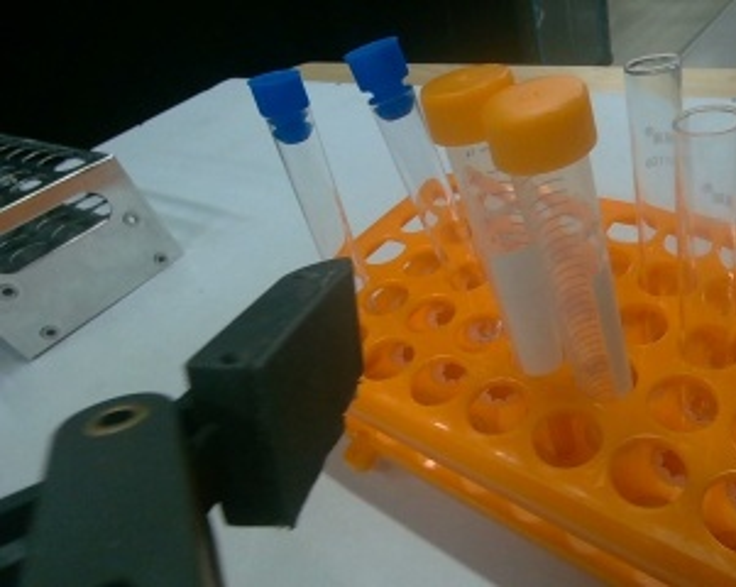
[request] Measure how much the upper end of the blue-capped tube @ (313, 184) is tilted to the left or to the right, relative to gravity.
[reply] 6 deg right.
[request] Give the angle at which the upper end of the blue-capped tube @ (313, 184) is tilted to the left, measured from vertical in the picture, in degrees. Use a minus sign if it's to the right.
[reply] 21
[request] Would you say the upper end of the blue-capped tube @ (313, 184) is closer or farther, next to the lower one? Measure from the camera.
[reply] Closer.
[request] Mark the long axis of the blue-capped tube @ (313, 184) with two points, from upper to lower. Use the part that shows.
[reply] (270, 72) and (352, 284)
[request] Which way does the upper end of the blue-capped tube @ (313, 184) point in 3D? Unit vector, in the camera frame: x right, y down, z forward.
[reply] [-0.28, -0.79, -0.55]
